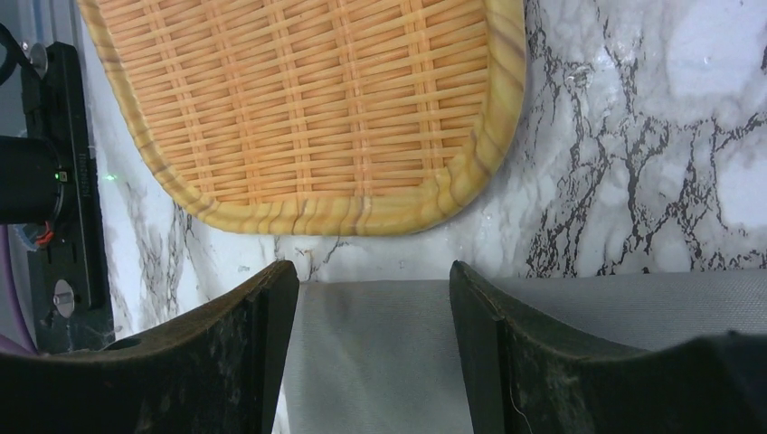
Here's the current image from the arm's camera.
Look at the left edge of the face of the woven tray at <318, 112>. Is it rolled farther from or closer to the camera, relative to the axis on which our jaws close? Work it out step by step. Normal (right, down, forward): x=-0.42, y=0.19, z=-0.89
Line between the fingertips: x=1.00, y=-0.01, z=-0.01
Result: Farther.
